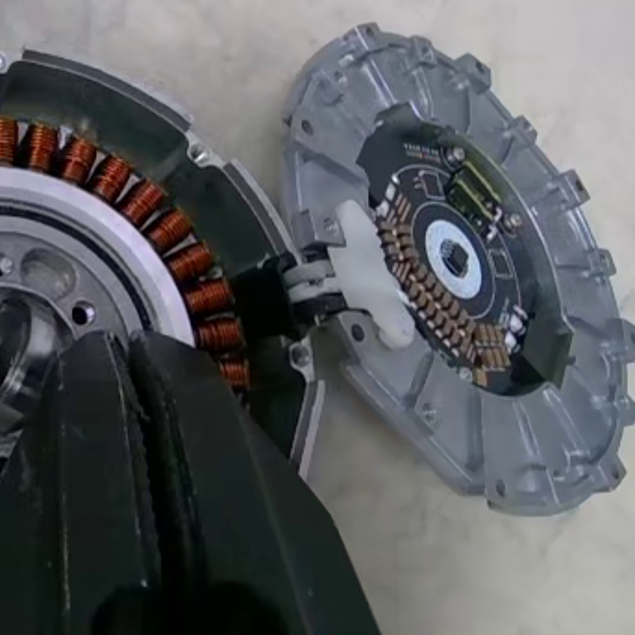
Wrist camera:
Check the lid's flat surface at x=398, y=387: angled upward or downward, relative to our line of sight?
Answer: Upward
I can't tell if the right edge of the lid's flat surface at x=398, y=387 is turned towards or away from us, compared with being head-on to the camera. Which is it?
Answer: Away from us
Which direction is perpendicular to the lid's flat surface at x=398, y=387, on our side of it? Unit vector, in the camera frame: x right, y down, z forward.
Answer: (0.71, -0.28, -0.64)
